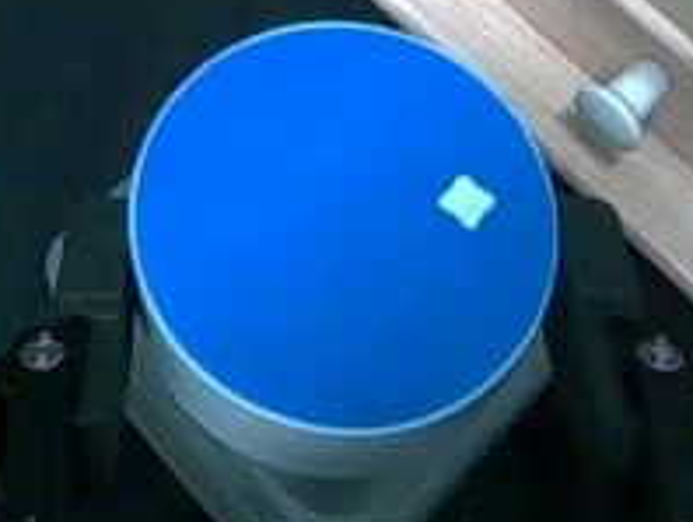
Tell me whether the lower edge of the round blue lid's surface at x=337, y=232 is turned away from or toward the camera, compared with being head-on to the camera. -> toward the camera
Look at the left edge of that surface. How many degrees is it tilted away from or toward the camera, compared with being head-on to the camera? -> toward the camera by 4 deg
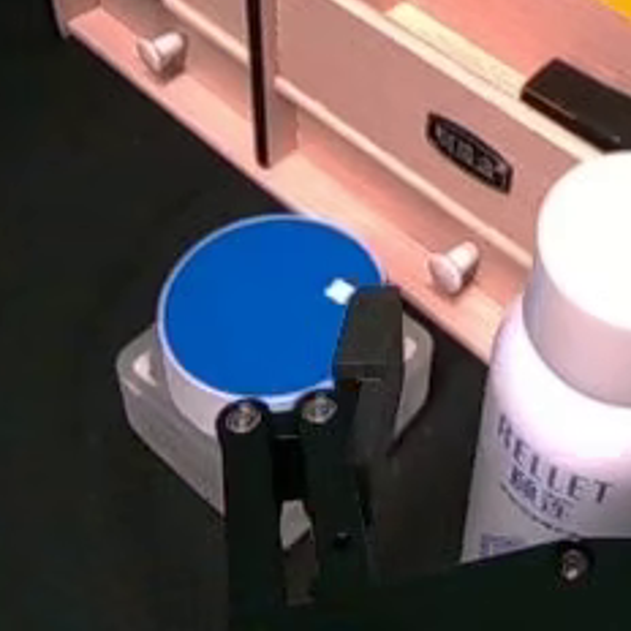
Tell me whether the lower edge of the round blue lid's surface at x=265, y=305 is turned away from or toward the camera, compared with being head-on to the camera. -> toward the camera
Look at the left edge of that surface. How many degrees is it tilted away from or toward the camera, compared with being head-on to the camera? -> away from the camera by 6 deg
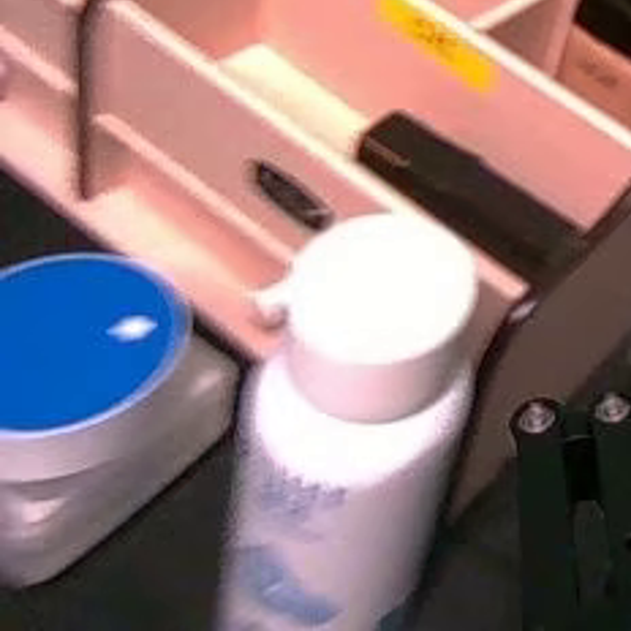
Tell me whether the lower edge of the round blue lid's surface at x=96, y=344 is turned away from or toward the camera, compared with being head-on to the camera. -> toward the camera
